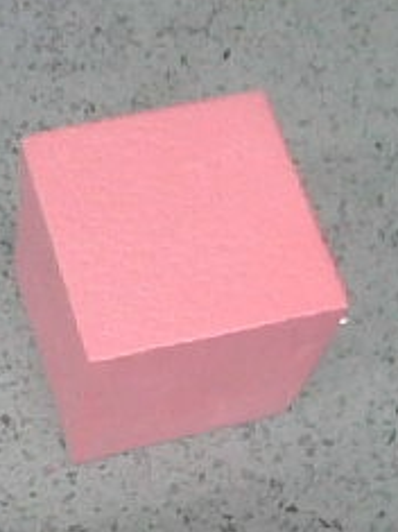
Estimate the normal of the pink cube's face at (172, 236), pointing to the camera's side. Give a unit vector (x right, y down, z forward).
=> x=0.15, y=-0.52, z=-0.84
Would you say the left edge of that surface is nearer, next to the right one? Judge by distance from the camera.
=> yes
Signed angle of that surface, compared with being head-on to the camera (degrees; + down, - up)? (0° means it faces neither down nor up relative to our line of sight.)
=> -33
